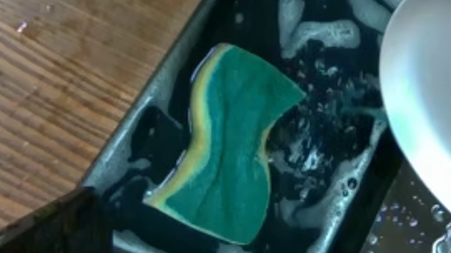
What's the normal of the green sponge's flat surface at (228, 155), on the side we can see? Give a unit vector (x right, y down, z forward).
x=0.24, y=0.09, z=-0.97
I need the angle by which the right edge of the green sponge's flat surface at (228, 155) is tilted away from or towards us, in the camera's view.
away from us by 14°
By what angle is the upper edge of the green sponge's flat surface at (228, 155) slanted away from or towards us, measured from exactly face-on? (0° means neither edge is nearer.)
towards us by 8°
